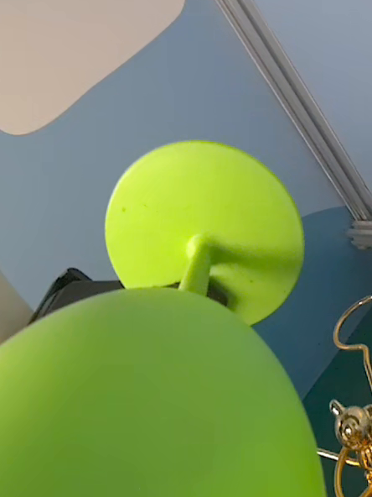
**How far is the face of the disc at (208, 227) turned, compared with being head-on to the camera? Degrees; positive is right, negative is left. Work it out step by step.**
Normal (right, down, forward): [-0.29, 0.33, -0.90]
Result: -16

